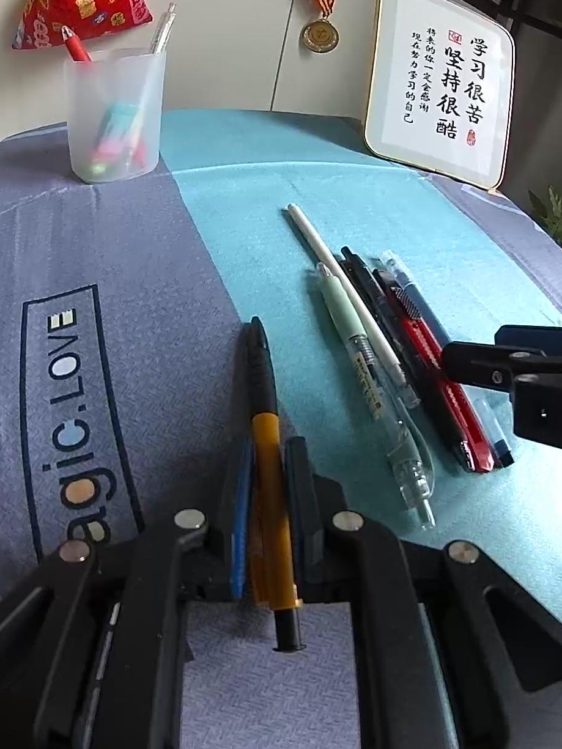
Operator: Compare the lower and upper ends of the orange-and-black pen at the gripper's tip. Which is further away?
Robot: Upper
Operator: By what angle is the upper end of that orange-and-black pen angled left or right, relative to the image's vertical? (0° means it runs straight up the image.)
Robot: Left by 5°
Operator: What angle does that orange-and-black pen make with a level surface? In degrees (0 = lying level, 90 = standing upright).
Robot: 6°
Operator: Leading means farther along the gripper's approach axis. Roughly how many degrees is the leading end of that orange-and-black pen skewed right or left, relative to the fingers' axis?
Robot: Left by 5°
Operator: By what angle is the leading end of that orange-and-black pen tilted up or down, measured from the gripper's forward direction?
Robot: Up by 31°
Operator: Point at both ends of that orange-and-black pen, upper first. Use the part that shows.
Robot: 256,316 and 284,652
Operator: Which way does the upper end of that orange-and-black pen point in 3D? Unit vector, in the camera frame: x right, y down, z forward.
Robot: x=-0.09, y=-0.76, z=0.65
